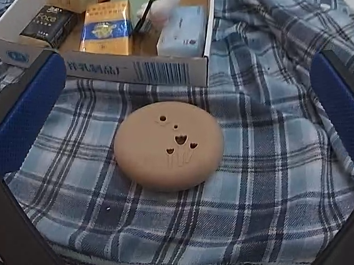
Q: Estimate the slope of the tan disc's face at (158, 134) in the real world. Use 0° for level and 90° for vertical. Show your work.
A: Normal (right, down, forward): [-0.08, -0.56, -0.83]
Up: [-0.09, -0.49, -0.87]
Result: 4°
